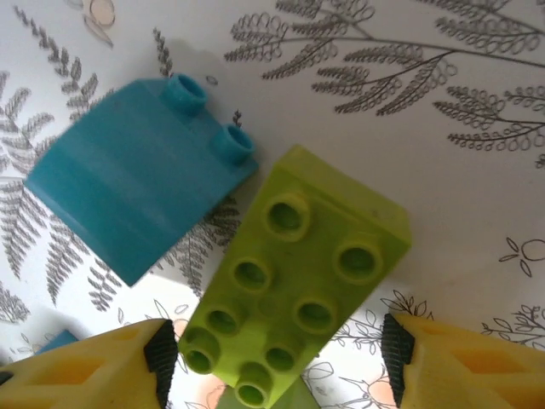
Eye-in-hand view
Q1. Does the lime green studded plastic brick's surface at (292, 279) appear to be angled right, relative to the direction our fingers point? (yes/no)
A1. No.

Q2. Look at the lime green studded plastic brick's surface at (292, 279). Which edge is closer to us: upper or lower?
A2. Upper.

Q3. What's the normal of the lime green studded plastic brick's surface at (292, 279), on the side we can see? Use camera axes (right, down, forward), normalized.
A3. (-0.25, 0.35, -0.90)

